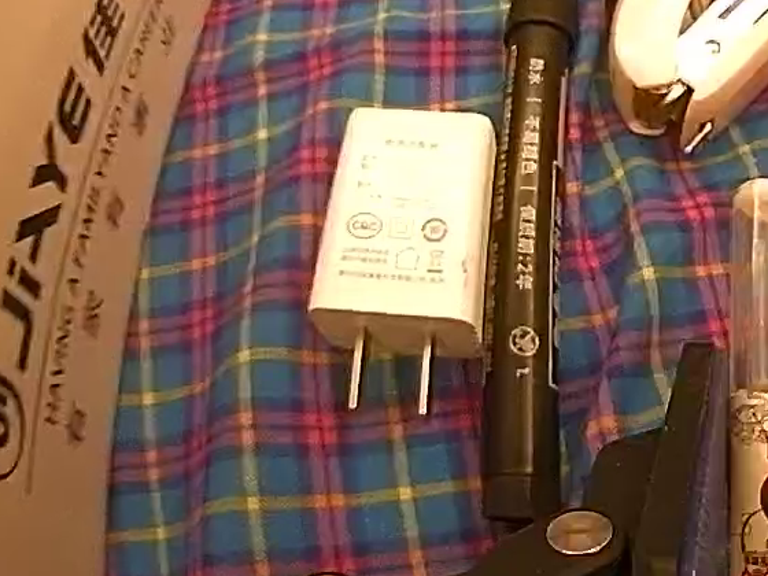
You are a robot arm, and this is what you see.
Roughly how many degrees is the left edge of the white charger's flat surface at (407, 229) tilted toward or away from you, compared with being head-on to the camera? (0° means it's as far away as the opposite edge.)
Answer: 9 degrees away.
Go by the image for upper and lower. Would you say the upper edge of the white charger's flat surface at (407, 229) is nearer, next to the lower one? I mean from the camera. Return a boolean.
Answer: False
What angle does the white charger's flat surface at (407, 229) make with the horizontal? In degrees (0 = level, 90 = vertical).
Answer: 3 degrees.
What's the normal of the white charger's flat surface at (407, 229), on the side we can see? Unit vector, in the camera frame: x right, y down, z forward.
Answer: x=-0.17, y=-0.39, z=-0.91
